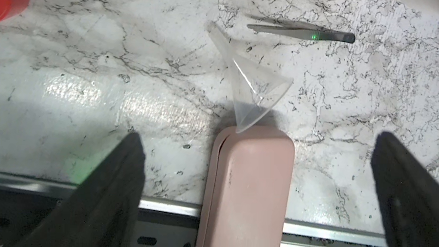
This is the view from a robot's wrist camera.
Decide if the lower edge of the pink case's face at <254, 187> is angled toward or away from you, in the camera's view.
Away
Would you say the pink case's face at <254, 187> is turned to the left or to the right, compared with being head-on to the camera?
Right
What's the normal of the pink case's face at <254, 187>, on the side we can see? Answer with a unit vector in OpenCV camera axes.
[0.36, 0.39, -0.85]
